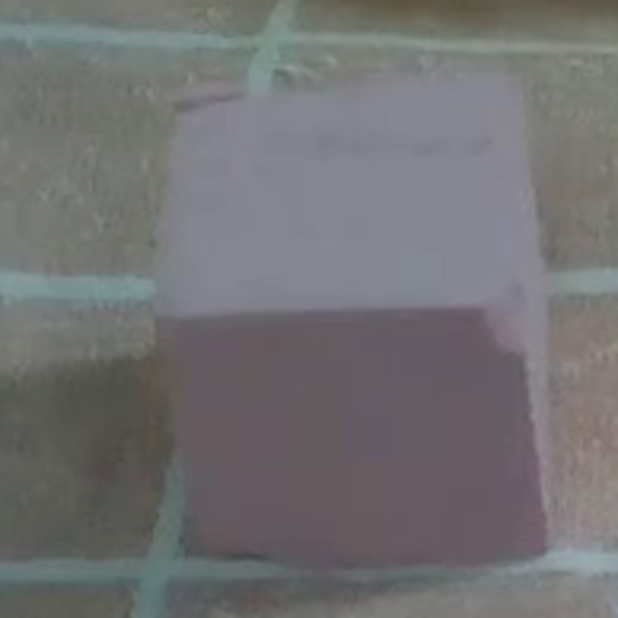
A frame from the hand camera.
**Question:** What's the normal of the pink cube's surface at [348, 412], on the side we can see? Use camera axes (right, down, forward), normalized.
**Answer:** x=-0.11, y=0.68, z=-0.72

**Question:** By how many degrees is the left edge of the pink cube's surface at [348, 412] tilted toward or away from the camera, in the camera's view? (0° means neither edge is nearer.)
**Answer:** away by 8°

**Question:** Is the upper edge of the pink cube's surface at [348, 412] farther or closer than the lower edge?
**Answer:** closer

